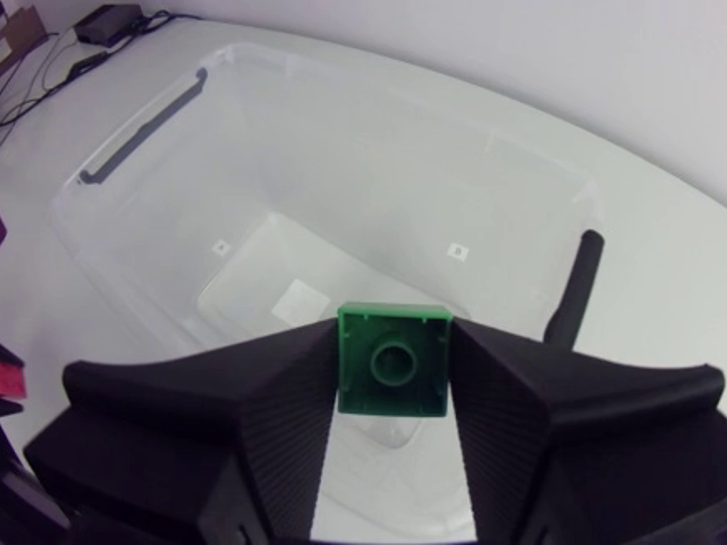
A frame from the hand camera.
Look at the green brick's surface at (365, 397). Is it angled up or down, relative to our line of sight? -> down
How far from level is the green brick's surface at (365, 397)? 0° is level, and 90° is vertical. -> 35 degrees
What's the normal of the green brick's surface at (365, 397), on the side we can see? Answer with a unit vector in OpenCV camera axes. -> x=-0.11, y=0.15, z=-0.98
